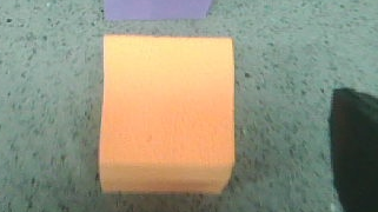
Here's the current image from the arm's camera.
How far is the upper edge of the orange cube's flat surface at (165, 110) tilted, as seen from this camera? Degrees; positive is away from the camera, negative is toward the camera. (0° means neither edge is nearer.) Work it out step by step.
Normal (right, down, forward): [0.09, -0.31, -0.95]
Result: 18
